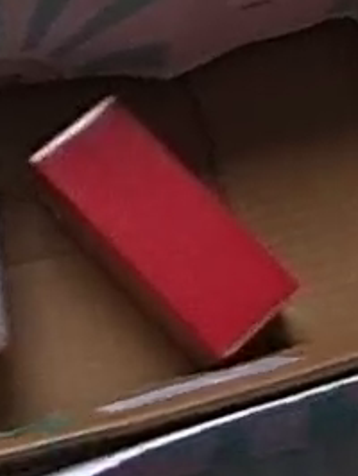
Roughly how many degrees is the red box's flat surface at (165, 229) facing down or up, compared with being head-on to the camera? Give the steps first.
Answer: Normal (right, down, forward): x=0.09, y=-0.30, z=-0.95
Result: Up by 18°.
